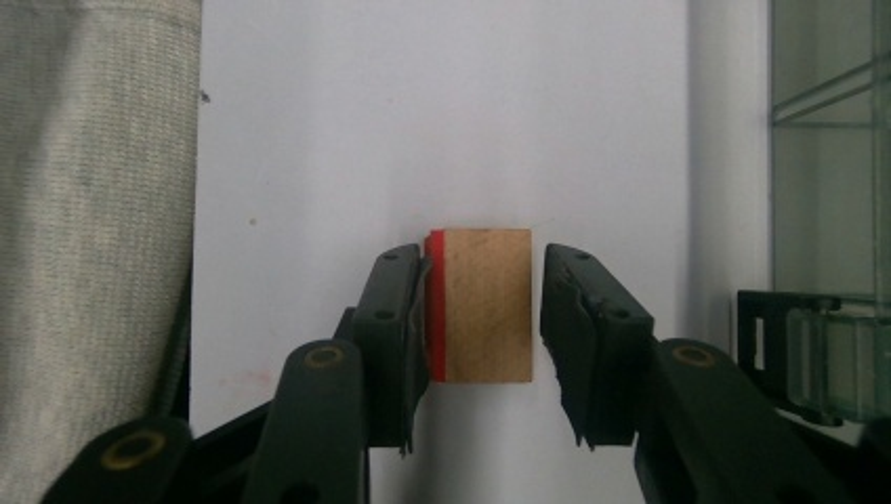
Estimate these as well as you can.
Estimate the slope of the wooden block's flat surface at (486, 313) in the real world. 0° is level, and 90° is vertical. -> 2 deg
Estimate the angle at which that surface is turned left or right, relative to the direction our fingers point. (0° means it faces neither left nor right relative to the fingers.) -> left by 1 deg
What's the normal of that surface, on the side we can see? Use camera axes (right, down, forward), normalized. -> [0.00, 0.01, -1.00]
